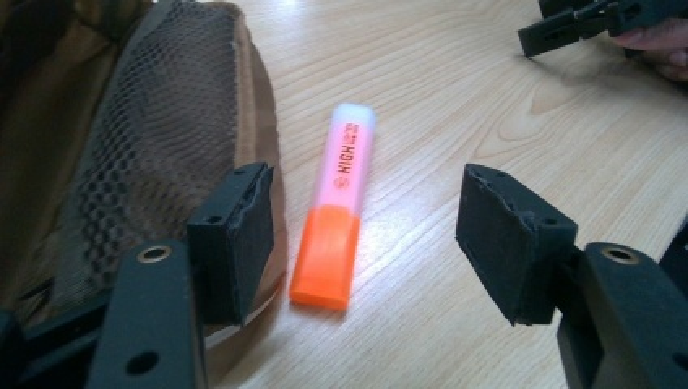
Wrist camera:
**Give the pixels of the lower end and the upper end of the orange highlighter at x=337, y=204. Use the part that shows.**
x=316, y=306 and x=357, y=105

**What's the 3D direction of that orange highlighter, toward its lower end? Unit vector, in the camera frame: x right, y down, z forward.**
[-0.15, 0.77, -0.61]

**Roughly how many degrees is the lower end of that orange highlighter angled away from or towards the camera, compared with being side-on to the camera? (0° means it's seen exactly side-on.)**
40° towards

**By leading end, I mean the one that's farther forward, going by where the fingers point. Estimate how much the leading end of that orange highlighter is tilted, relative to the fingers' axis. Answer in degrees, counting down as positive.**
-34

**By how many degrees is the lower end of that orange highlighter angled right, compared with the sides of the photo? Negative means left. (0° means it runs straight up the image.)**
-12

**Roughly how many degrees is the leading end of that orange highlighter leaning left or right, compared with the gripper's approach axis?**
10° right

